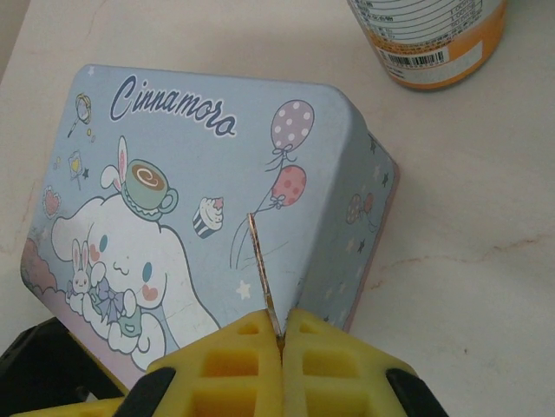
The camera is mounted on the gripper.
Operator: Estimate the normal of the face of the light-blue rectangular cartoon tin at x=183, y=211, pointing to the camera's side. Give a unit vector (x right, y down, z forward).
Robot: [-0.52, -0.13, -0.85]
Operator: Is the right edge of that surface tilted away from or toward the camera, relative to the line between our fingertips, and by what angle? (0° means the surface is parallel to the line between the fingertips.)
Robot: 31 deg toward
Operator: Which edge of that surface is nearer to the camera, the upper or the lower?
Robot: Lower
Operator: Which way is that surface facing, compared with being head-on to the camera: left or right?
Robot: Left
